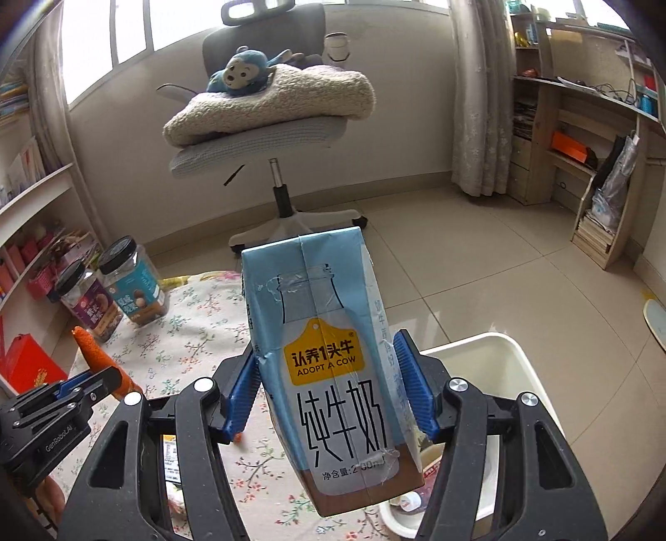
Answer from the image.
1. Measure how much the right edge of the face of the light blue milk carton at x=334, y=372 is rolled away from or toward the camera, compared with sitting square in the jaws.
5 degrees away from the camera.
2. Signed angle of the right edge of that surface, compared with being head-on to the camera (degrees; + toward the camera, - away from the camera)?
-5
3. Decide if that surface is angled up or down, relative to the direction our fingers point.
Up.
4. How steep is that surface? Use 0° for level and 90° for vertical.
36 degrees.
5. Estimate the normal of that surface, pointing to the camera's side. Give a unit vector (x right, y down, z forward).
x=0.09, y=-0.30, z=-0.95
